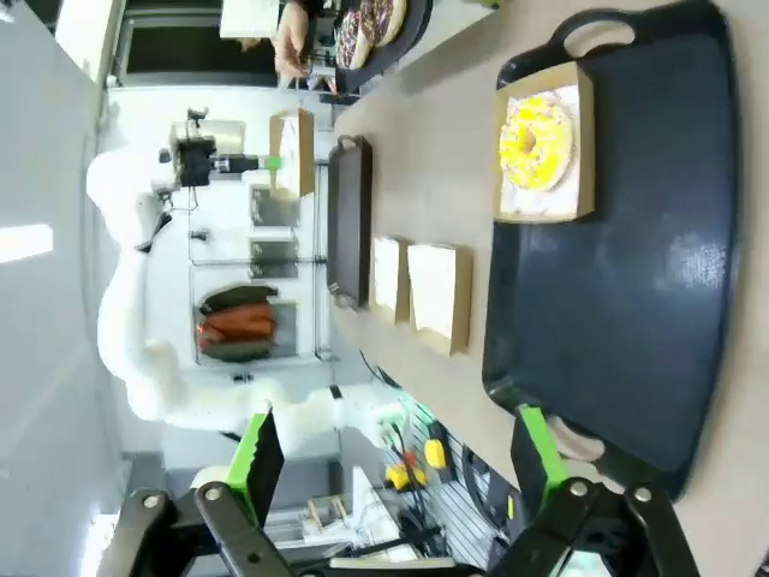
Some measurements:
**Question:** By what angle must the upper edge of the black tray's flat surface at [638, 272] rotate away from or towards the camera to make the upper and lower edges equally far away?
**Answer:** 0 deg

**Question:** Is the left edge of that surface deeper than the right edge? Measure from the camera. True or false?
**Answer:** true

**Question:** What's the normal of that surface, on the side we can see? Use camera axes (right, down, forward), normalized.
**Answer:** [-0.93, 0.03, -0.38]

